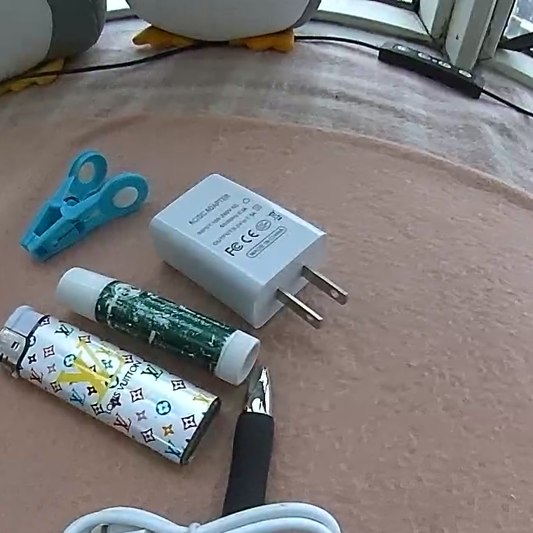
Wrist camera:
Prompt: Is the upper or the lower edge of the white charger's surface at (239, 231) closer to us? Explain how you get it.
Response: Normal (right, down, forward): x=0.01, y=-0.59, z=-0.81
Result: Lower.

